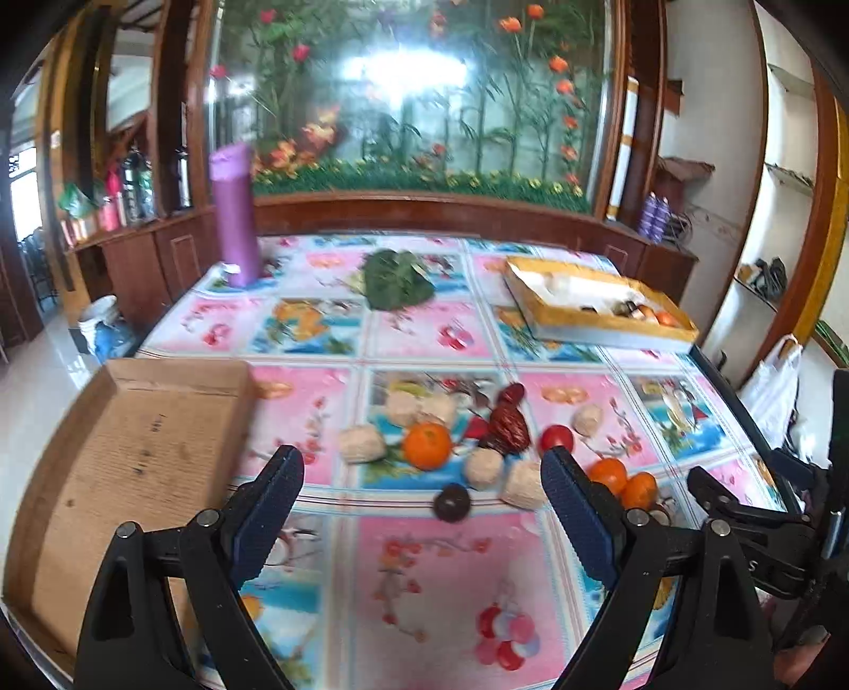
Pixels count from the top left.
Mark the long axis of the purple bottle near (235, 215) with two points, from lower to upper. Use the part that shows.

(246, 286) and (229, 144)

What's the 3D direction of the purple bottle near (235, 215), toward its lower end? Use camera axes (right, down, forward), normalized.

[-0.08, 0.80, 0.59]

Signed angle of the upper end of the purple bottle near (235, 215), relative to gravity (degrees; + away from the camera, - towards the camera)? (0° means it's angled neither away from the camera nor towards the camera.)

0

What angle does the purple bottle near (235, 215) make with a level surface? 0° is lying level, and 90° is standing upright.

89°

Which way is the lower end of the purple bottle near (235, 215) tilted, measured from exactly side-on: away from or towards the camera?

away

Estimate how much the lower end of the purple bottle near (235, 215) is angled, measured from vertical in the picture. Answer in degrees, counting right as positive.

7

